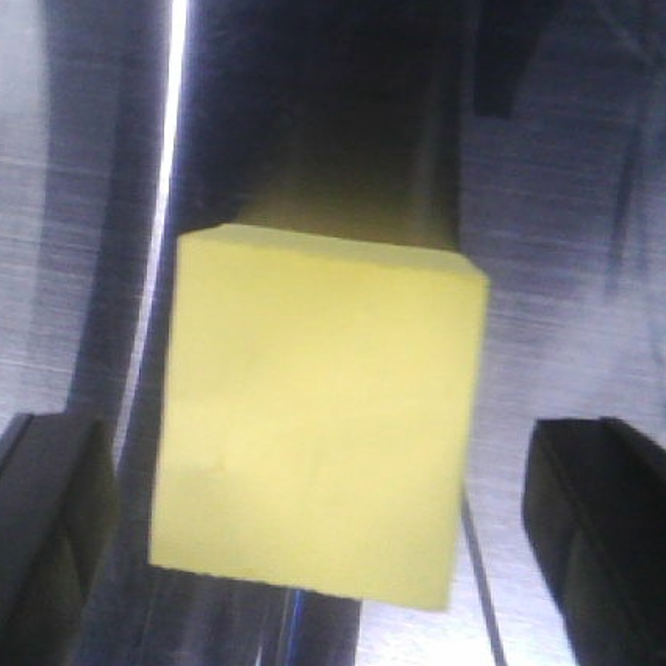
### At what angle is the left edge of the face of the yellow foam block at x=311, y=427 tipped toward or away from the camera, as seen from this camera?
away by 5 degrees

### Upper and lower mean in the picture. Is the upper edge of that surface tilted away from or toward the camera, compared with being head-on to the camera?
toward

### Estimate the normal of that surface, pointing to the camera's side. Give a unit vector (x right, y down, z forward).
[-0.05, 0.18, -0.98]

